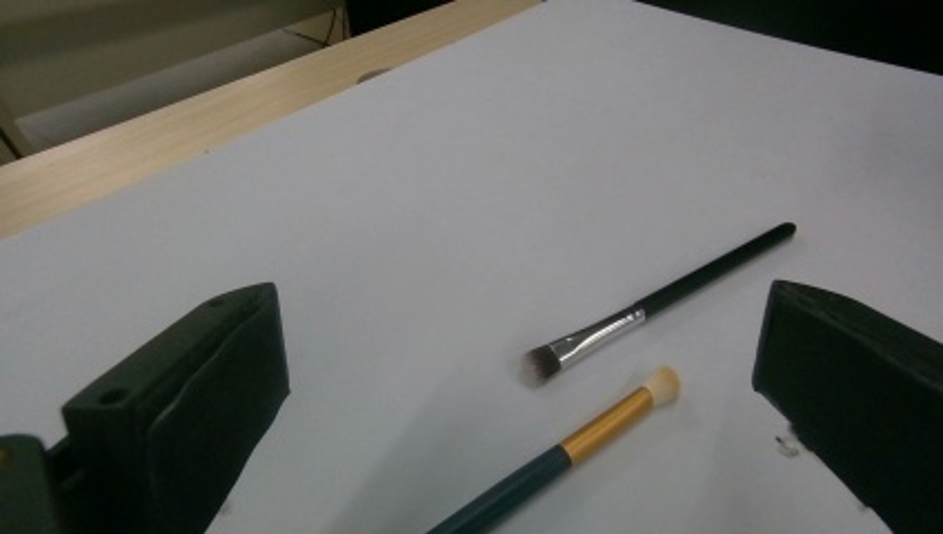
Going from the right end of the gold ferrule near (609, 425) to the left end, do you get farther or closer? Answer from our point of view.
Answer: Closer
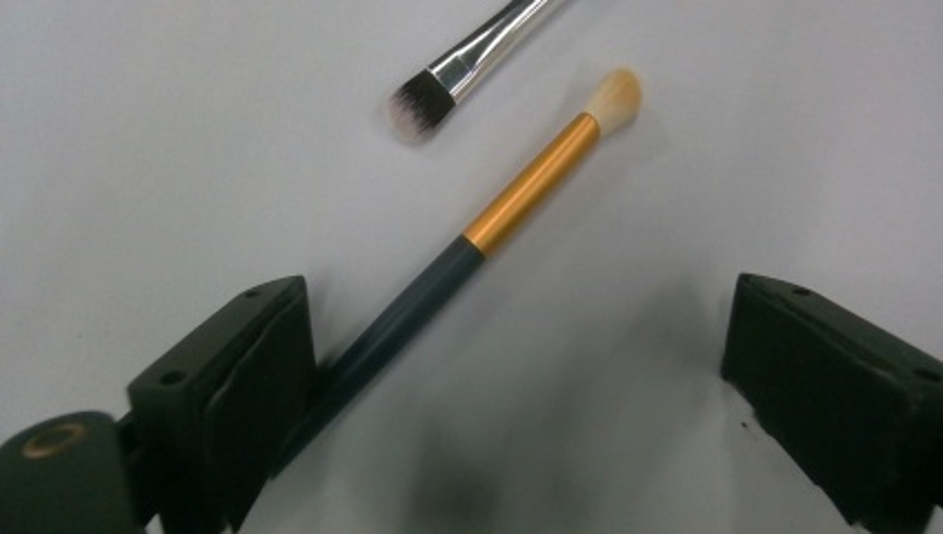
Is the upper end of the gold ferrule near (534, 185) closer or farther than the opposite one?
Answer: Farther
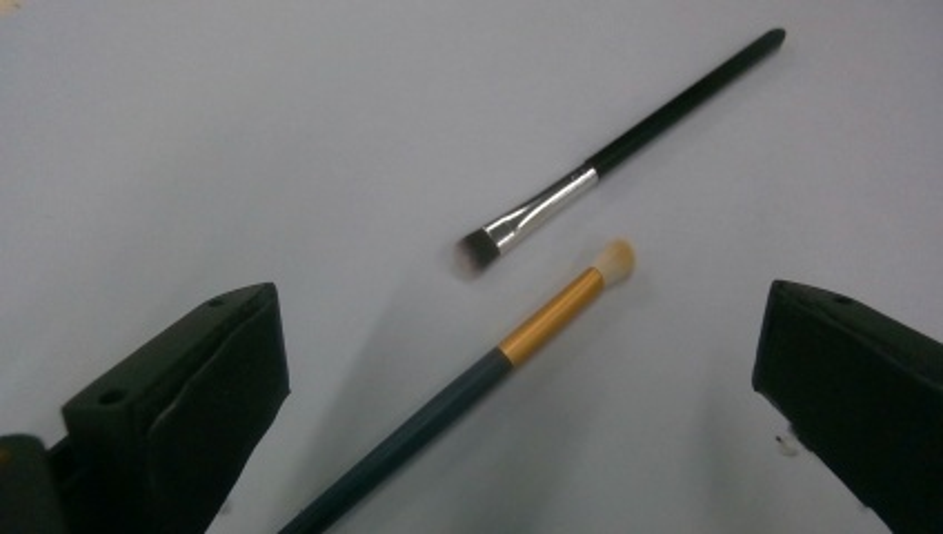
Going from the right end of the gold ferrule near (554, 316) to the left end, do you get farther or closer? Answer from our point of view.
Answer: Closer
